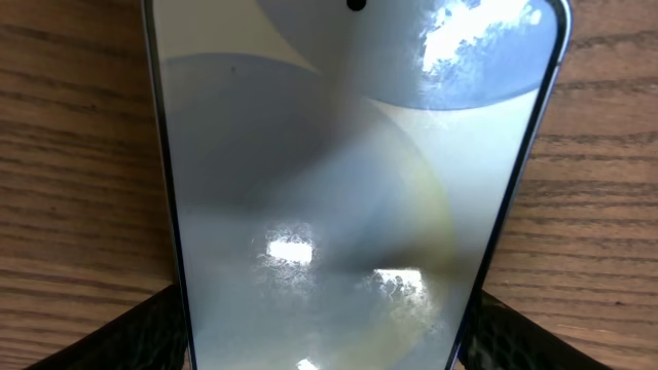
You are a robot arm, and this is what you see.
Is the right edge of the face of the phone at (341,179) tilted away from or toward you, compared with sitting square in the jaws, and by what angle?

toward me by 2°

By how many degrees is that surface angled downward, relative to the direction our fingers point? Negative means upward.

-1

